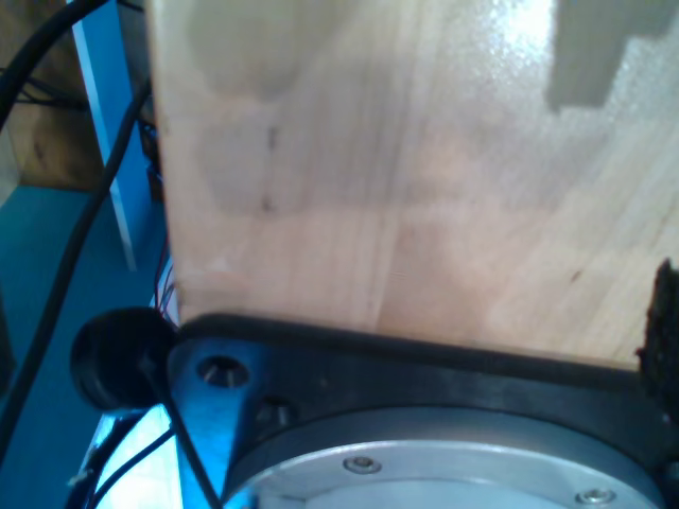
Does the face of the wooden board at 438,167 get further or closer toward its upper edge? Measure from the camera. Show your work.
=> Normal (right, down, forward): (-0.08, 0.68, -0.73)
Result: Closer
